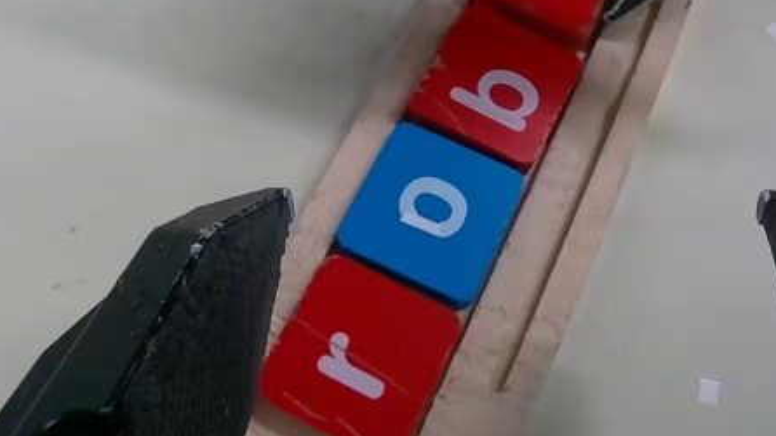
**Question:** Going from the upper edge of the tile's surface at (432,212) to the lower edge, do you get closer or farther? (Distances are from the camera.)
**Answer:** Closer

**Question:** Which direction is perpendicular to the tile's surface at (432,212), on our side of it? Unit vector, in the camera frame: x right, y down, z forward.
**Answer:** [-0.02, -0.31, -0.95]

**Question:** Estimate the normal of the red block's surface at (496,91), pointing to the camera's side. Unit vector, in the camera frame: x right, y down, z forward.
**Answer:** [0.00, -0.30, -0.95]

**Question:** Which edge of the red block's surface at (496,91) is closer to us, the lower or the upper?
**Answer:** The lower edge

